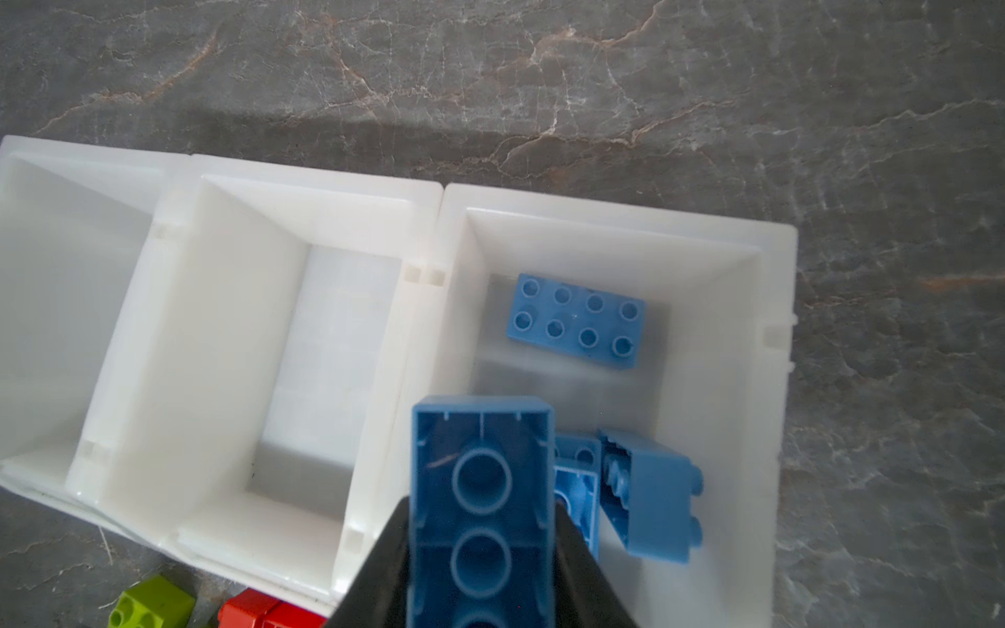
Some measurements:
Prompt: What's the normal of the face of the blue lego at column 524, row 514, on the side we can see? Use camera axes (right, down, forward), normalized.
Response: x=0.06, y=-0.15, z=-0.99

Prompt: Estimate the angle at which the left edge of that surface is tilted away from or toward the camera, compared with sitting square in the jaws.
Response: 0°

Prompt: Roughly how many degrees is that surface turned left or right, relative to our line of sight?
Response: 7° right

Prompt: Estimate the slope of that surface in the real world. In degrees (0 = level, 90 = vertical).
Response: 10°

